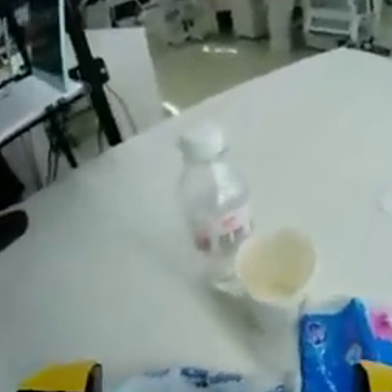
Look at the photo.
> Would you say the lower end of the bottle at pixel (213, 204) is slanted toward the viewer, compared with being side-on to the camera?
no
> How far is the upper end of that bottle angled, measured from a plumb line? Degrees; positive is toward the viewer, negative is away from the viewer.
-11
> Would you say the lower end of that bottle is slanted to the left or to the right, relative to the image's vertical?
to the right
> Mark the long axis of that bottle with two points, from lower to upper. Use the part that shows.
(227, 283) and (199, 125)
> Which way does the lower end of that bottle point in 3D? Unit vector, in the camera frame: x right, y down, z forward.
(0.18, 0.87, 0.46)
